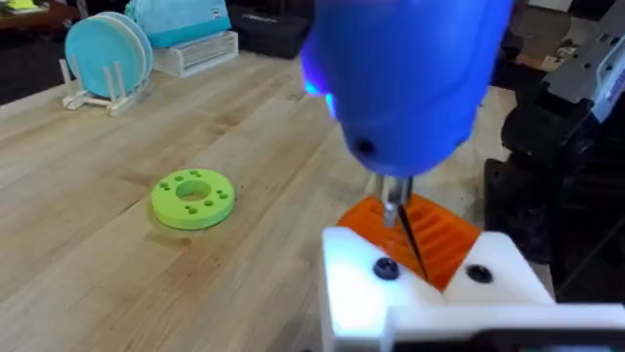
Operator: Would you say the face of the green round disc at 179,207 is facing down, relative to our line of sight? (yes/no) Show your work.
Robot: Normal (right, down, forward): [0.12, -0.79, -0.60]
Result: no
